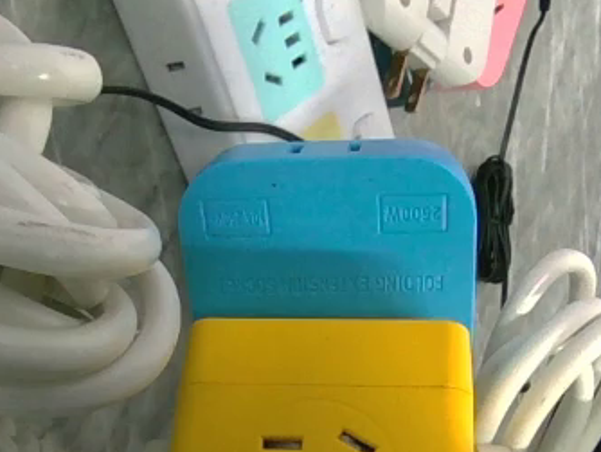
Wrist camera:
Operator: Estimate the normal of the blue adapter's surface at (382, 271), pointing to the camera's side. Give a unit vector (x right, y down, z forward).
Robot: (-0.10, 0.01, -0.99)
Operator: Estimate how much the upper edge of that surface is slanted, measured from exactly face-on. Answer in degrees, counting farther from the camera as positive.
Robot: -4
